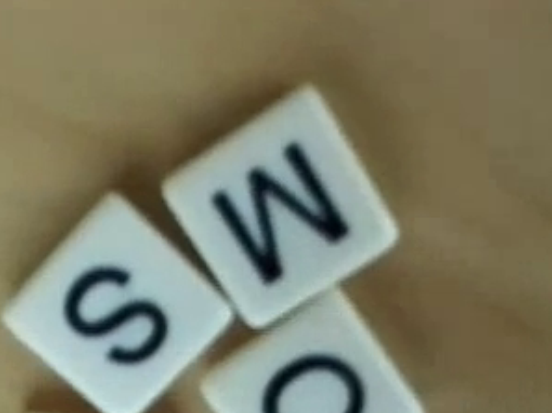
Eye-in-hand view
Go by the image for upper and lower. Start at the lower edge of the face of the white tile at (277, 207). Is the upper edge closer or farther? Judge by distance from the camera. Closer
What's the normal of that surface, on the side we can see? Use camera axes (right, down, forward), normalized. x=0.04, y=0.19, z=-0.98
